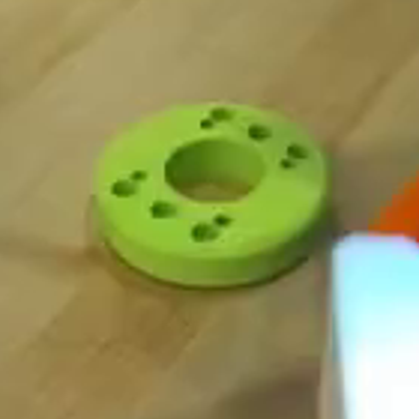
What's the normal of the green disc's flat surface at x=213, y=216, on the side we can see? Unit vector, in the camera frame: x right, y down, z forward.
(-0.03, -0.73, -0.68)

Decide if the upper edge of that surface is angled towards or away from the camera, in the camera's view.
away

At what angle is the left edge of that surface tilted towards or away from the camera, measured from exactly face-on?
away by 2°

